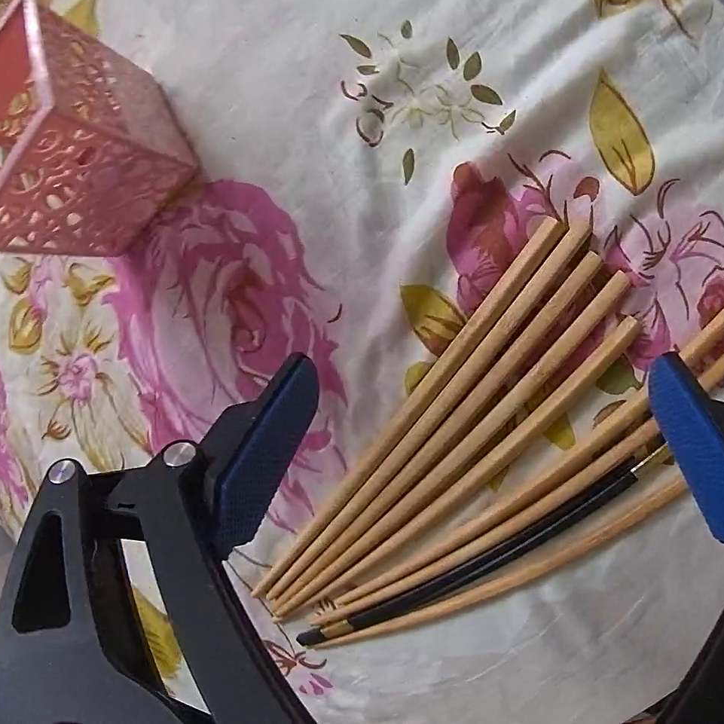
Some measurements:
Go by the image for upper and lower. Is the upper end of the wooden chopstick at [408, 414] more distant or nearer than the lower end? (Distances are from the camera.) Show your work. Ends: upper [557, 221]; lower [255, 596]
Axis, lower to upper (right, down, forward): [0.57, -0.76, -0.31]
Result: Nearer
